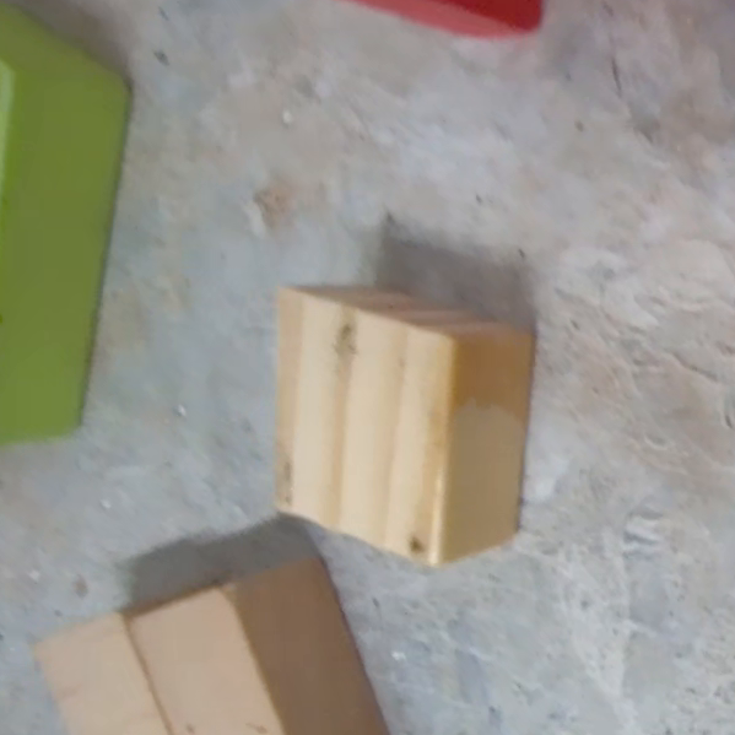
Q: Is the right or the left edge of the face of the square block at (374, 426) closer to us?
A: right
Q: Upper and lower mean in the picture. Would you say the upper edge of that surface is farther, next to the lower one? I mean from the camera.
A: nope
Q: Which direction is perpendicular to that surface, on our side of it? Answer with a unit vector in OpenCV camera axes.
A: x=-0.76, y=0.13, z=-0.64
